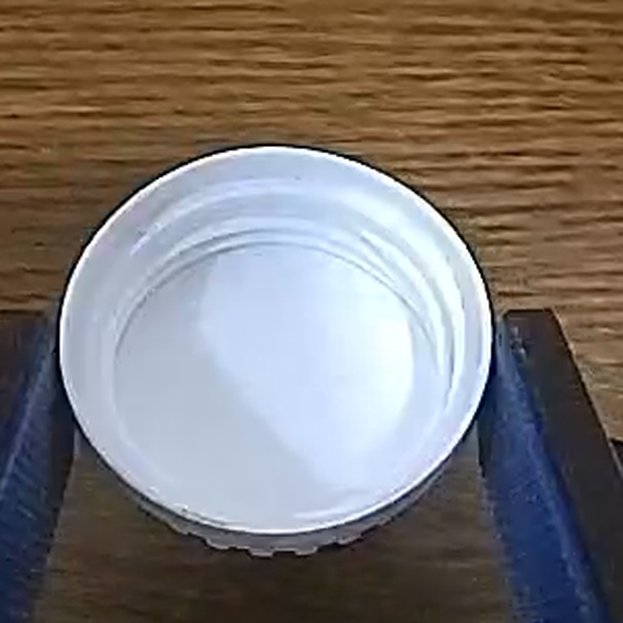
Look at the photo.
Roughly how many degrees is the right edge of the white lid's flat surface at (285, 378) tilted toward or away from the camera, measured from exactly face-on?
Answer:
3° away from the camera
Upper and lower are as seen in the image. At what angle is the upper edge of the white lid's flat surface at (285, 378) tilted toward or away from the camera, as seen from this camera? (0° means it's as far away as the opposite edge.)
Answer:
25° away from the camera
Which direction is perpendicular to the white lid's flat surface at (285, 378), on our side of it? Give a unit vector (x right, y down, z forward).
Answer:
(0.06, -0.47, -0.88)
